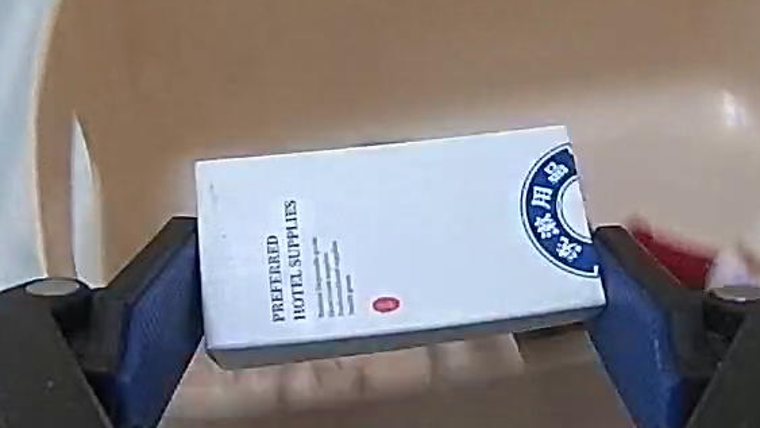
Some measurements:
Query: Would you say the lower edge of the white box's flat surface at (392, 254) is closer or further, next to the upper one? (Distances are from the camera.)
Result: closer
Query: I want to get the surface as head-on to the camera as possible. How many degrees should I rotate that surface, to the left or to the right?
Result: 0 degrees
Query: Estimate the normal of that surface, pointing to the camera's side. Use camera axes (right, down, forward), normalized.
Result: (-0.01, -0.41, -0.91)
